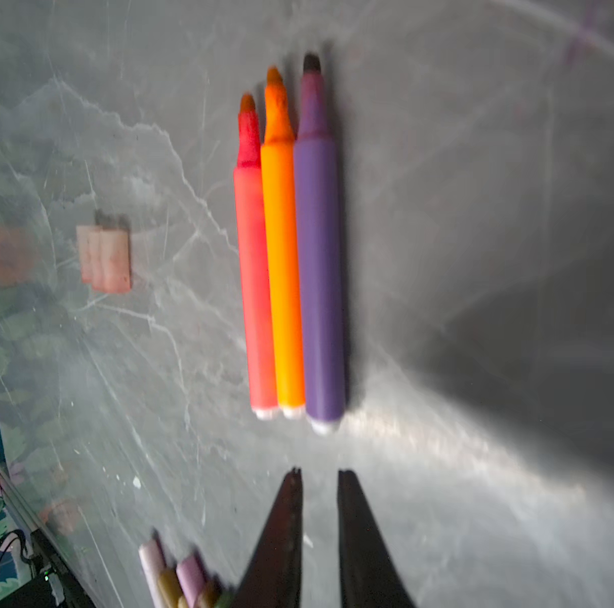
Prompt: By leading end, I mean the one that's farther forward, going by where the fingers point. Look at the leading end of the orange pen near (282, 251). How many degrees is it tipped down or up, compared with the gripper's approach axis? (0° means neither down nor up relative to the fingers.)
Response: 71° up.

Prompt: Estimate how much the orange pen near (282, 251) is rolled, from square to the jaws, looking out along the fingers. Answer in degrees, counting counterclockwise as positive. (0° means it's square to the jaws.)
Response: 2

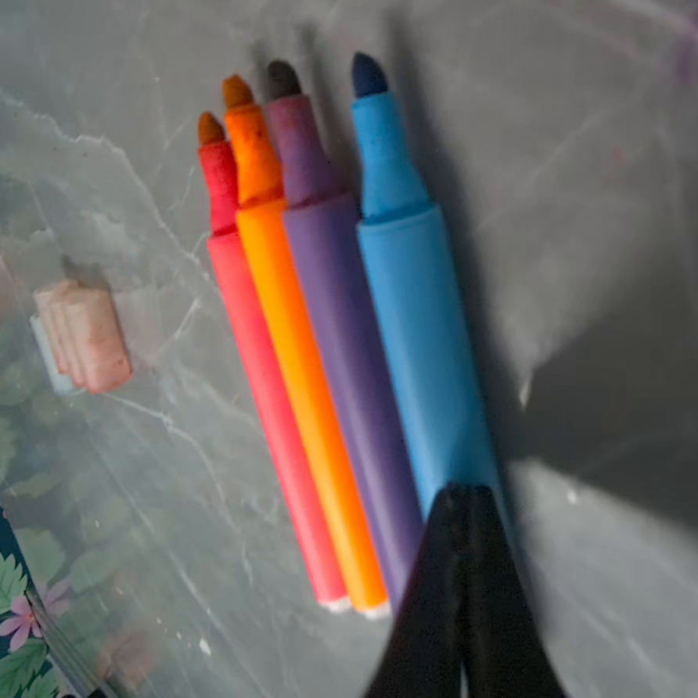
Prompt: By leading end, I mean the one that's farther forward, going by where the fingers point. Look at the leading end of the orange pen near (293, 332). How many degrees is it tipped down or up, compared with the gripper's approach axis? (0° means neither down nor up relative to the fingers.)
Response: 71° up.

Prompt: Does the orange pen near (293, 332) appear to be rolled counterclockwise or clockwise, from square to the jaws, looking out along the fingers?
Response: Counterclockwise.

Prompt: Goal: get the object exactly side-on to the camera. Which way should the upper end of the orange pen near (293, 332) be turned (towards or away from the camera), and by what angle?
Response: Turn it 18° away from the camera.

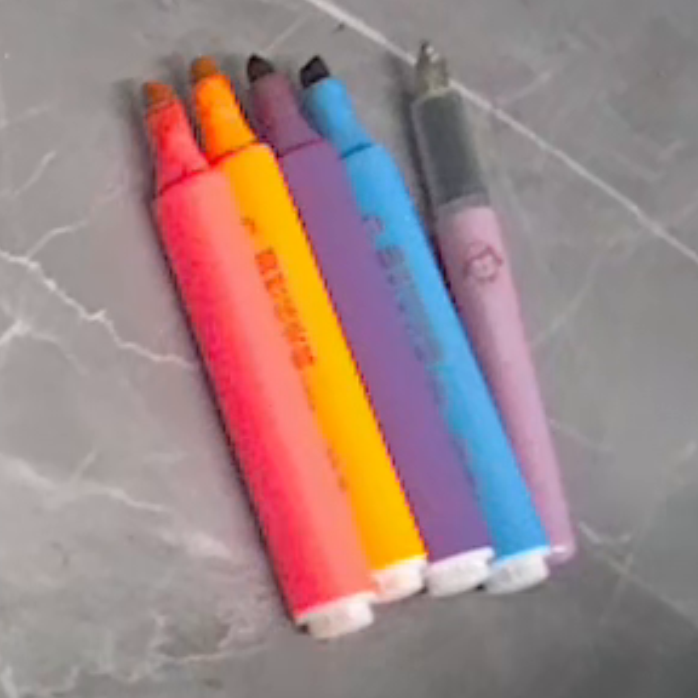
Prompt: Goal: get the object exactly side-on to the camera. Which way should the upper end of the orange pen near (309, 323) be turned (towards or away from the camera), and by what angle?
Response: Turn it 17° towards the camera.

